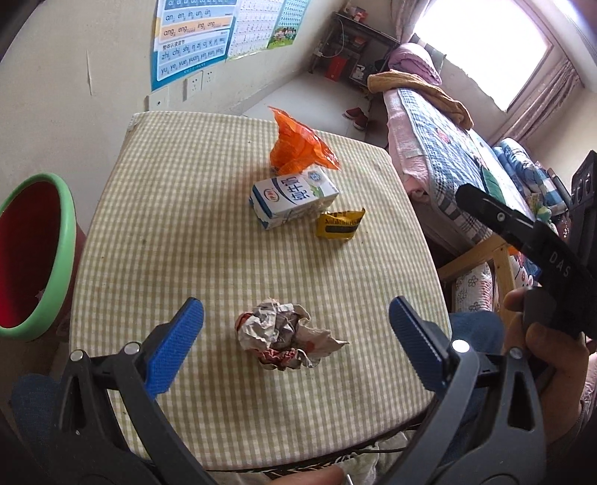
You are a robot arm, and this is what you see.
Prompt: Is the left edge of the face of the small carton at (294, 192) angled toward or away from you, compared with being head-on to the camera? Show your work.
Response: Normal (right, down, forward): [0.32, -0.46, -0.83]
Result: toward

